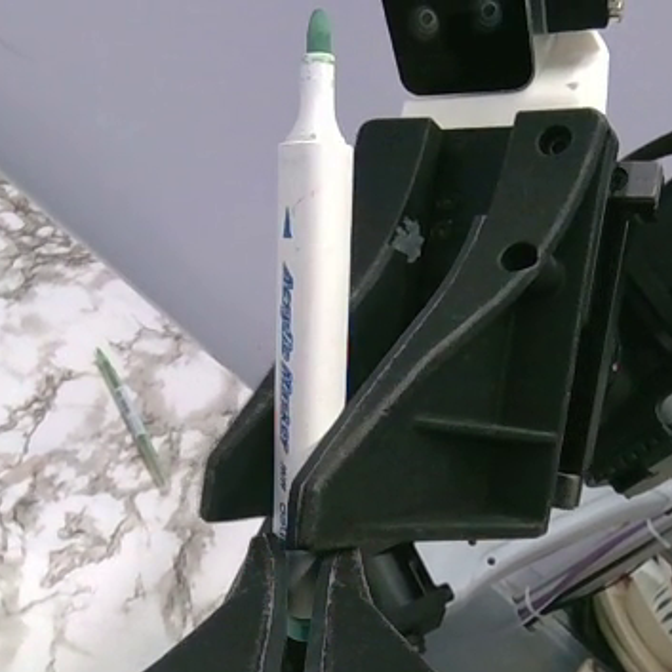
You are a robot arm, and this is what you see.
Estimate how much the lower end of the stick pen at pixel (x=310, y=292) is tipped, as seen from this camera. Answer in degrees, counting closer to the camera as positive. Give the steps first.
Ends: lower (x=296, y=538); upper (x=327, y=11)
Axis, upper to lower (right, down, forward): [-0.07, 0.99, 0.13]
Result: -5

